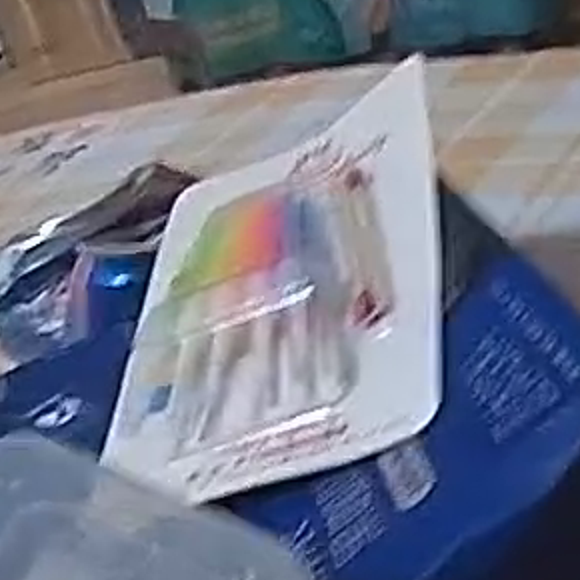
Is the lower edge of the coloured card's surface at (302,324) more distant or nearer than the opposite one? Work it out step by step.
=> Normal (right, down, forward): (-0.46, -0.67, -0.58)
Result: nearer
